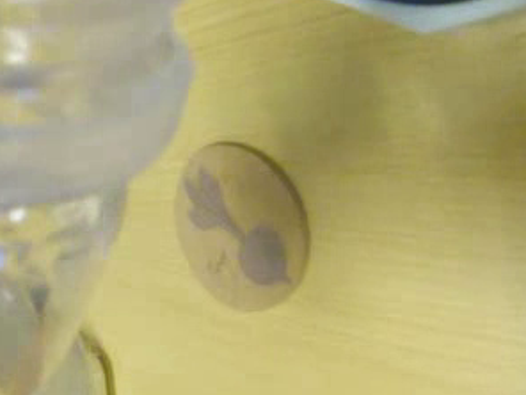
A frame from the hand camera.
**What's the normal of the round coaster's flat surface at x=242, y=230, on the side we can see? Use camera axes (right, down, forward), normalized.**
x=-0.63, y=0.23, z=-0.74

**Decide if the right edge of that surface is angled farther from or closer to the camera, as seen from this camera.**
closer

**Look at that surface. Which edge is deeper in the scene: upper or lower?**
lower

